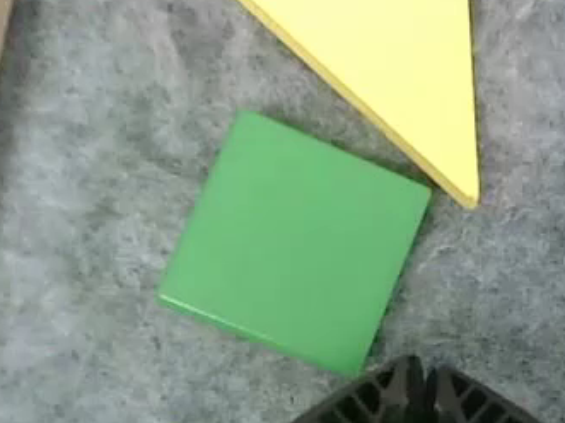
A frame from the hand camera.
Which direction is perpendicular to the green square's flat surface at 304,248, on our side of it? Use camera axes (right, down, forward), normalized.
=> (-0.01, -0.16, -0.99)
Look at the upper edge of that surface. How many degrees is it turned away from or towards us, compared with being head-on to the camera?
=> away by 7 degrees
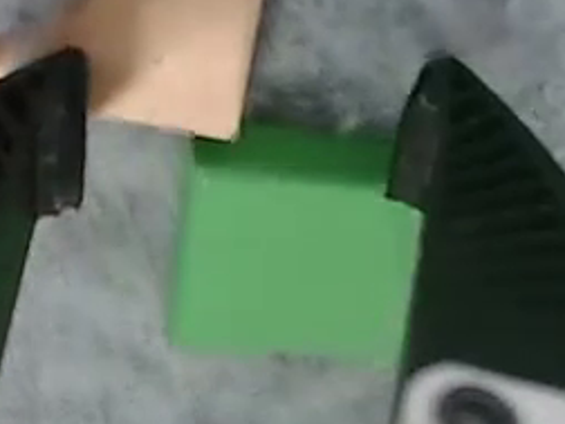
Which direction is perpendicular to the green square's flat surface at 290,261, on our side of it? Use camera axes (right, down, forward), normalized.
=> (0.12, 0.72, -0.69)
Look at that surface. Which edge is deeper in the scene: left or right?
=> right
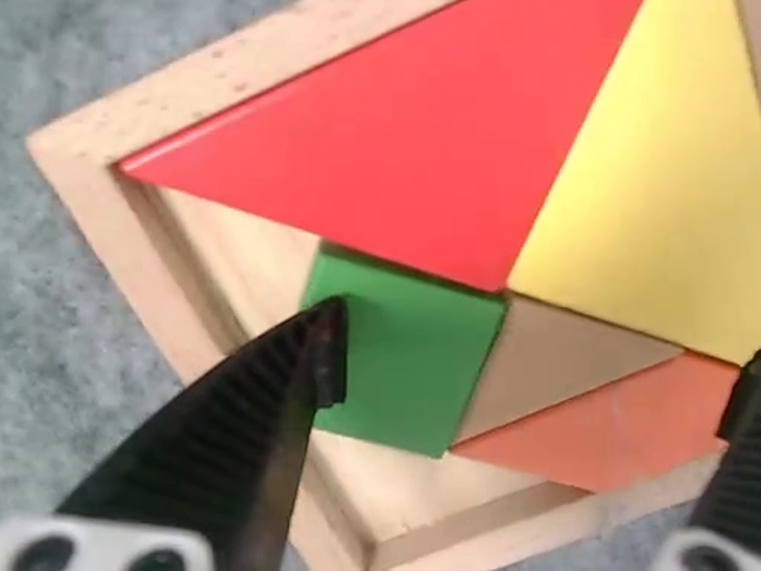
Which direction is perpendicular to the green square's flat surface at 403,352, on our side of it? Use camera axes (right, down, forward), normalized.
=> (0.00, 0.50, -0.87)
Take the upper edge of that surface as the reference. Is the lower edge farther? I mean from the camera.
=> yes
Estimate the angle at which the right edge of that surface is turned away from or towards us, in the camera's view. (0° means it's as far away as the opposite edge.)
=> away by 2 degrees
